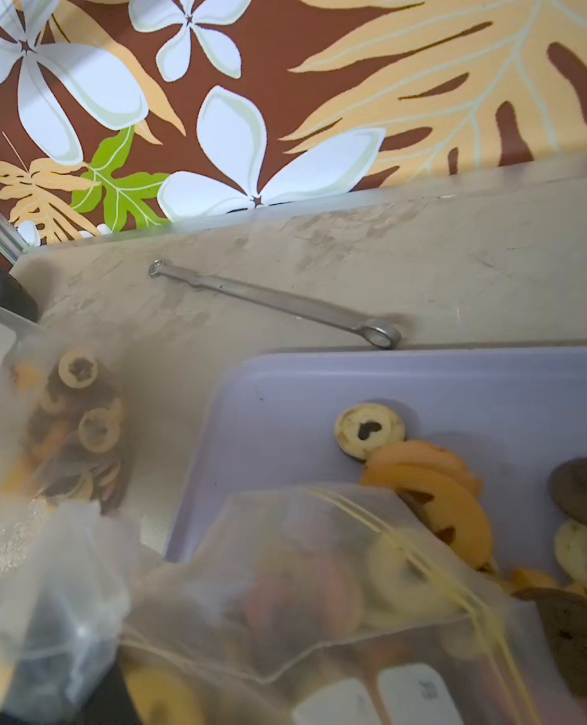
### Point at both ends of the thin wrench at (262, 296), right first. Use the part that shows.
(402, 335) and (149, 265)

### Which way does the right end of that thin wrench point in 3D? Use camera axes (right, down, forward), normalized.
x=0.76, y=0.33, z=-0.56

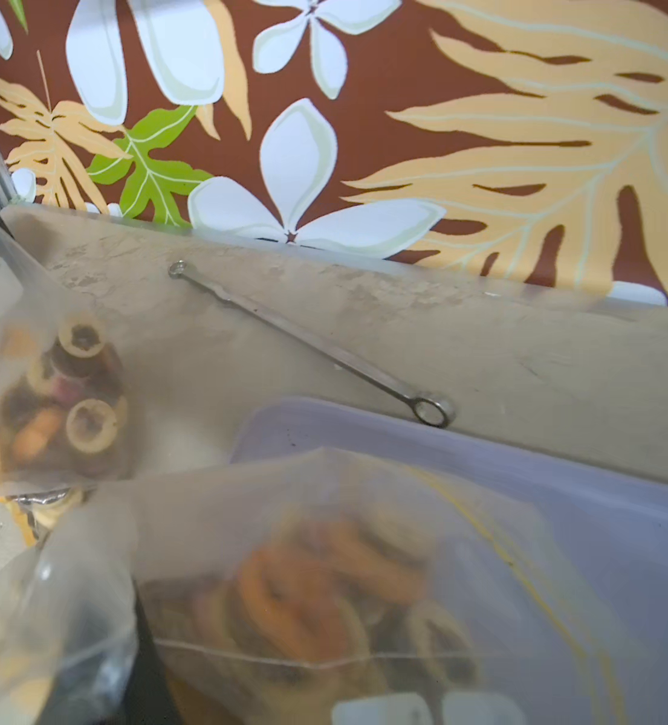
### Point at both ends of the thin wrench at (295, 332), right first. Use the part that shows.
(454, 418) and (170, 264)

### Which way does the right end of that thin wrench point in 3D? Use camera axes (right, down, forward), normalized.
x=0.80, y=0.48, z=-0.37

